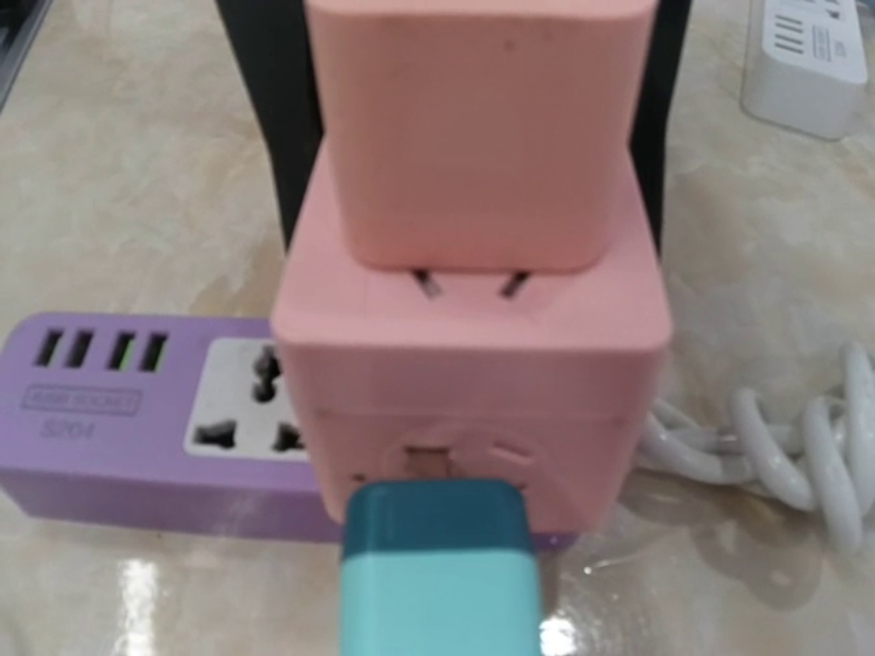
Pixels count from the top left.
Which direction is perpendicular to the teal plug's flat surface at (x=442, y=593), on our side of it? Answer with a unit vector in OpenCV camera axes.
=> x=0.03, y=-0.65, z=-0.76
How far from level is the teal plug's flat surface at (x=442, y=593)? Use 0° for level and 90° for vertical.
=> 3°
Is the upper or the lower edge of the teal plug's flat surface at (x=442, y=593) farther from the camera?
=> Upper
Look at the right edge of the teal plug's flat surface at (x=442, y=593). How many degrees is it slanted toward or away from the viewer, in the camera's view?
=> Away by 2°
